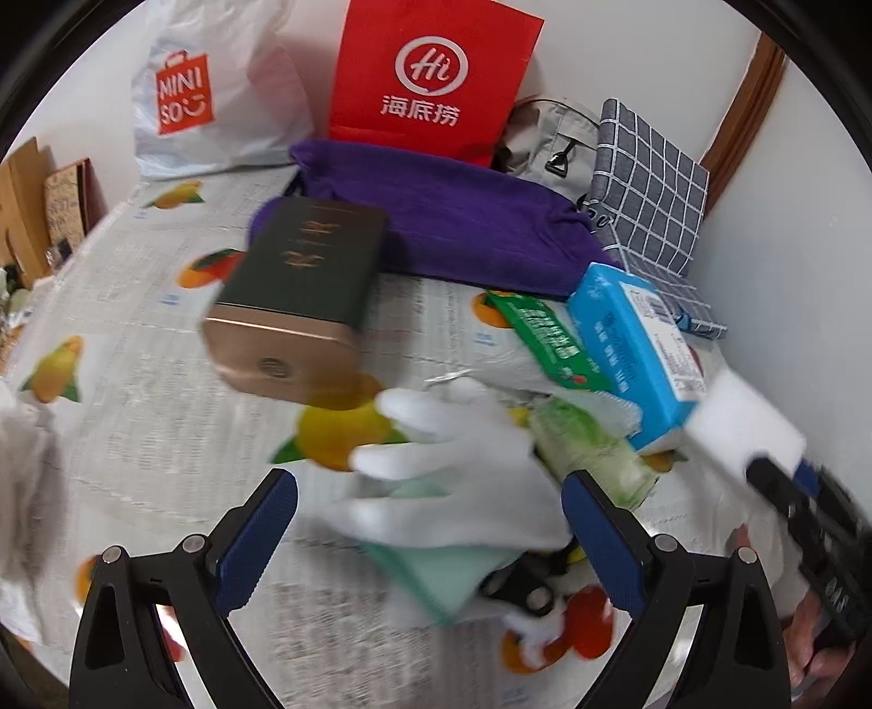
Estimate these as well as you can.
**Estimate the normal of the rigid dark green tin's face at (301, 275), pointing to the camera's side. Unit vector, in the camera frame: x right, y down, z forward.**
x=0.26, y=-0.58, z=-0.77

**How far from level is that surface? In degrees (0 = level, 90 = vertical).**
0 degrees

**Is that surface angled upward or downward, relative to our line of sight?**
Up

